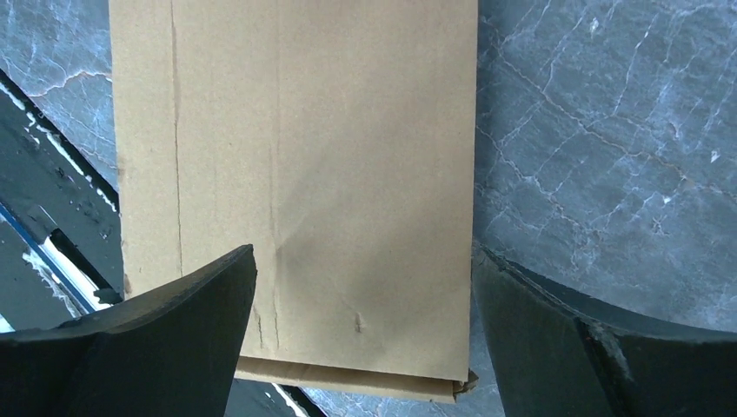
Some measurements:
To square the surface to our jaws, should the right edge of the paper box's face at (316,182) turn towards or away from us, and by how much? Turn it 11° away from us
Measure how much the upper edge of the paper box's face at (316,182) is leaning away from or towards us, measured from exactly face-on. 1° towards us
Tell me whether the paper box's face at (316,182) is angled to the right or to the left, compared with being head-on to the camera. To the left
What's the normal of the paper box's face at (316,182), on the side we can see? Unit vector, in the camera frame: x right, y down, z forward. x=-0.19, y=0.08, z=-0.98
